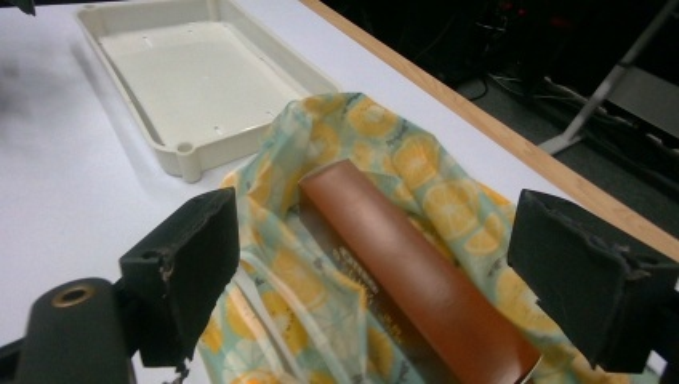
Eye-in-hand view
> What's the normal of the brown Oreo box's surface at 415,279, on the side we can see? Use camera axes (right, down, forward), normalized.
(0.07, -0.64, -0.77)
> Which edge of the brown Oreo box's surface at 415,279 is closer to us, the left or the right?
left
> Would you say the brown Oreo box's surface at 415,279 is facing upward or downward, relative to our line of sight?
up
